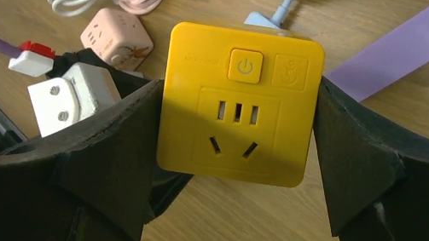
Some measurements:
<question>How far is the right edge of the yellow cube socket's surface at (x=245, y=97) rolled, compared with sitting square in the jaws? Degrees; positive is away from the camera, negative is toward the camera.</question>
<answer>0</answer>
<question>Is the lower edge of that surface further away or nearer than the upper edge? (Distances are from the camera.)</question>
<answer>Further away</answer>
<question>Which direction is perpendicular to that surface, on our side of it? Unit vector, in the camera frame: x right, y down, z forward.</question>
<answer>x=-0.10, y=0.27, z=-0.96</answer>
